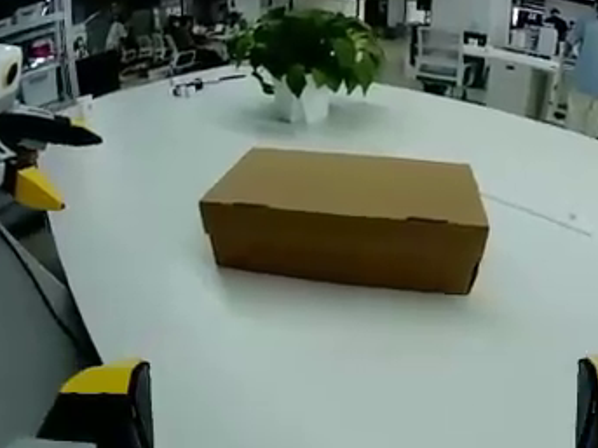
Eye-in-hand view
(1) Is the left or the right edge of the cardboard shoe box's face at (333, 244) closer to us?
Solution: the right edge
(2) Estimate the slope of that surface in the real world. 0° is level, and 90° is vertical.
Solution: 89 degrees
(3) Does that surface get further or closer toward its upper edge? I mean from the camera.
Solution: closer
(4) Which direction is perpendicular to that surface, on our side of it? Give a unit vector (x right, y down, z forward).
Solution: (-0.27, 0.56, -0.78)
